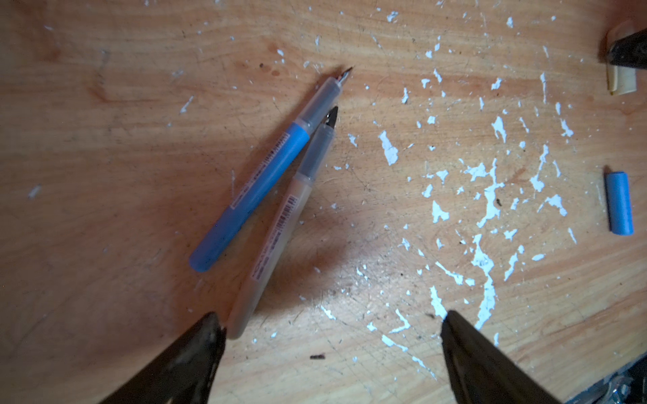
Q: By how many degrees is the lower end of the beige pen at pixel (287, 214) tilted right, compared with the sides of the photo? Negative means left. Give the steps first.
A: Ends: lower (230, 339); upper (337, 106)
Result: -25
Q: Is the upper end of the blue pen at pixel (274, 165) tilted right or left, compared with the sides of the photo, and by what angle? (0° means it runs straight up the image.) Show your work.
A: Ends: upper (349, 65); lower (195, 270)
Result: 37° right.
